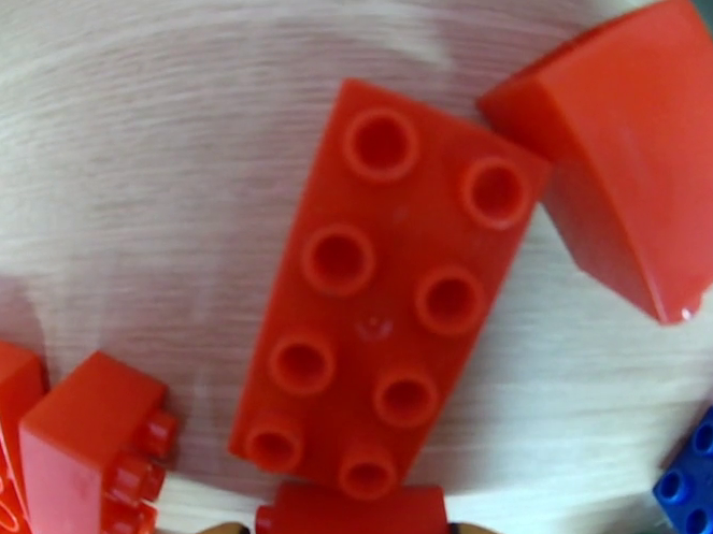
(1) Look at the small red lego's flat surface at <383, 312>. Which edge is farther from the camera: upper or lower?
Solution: lower
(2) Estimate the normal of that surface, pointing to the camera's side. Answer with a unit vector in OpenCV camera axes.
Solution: (-0.01, 0.24, -0.97)
